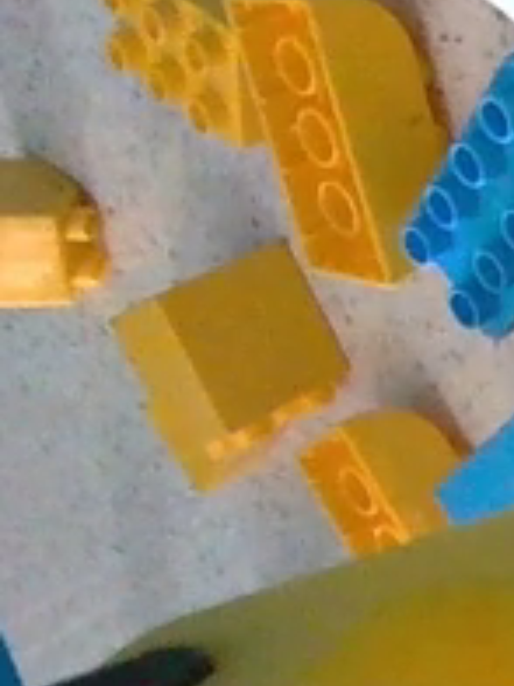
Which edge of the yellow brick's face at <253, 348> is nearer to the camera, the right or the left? left
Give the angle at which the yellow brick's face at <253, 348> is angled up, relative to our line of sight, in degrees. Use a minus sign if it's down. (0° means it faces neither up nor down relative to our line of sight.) 8
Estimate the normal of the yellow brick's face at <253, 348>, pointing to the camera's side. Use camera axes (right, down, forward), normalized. x=0.29, y=-0.13, z=-0.95
